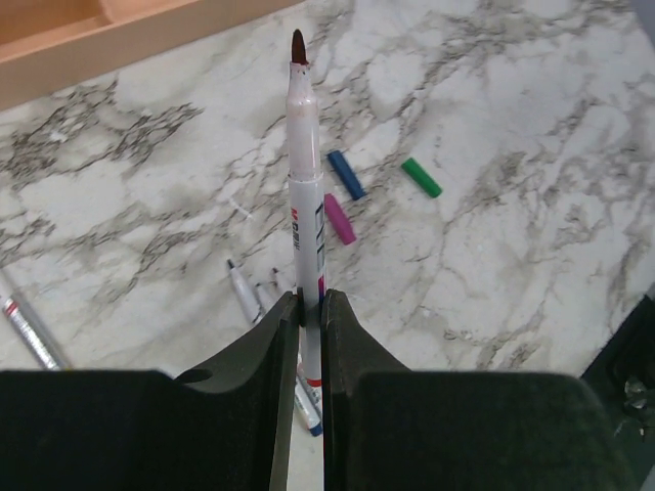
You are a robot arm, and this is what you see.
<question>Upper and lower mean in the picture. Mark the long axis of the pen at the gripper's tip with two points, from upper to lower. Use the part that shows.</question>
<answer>x=299, y=30 and x=315, y=386</answer>
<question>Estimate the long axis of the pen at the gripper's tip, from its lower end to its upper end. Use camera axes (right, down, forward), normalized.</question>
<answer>[-0.01, -0.83, -0.55]</answer>
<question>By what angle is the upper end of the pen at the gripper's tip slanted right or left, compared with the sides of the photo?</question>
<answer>left by 2 deg</answer>
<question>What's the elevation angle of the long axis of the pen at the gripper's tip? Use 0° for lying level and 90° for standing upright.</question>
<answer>39 deg</answer>
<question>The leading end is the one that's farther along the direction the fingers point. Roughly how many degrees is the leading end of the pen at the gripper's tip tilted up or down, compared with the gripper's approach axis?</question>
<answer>up by 74 deg</answer>
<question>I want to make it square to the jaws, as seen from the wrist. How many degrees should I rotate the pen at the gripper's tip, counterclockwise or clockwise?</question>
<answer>0 deg</answer>
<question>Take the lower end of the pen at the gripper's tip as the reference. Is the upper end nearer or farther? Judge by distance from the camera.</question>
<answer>nearer</answer>
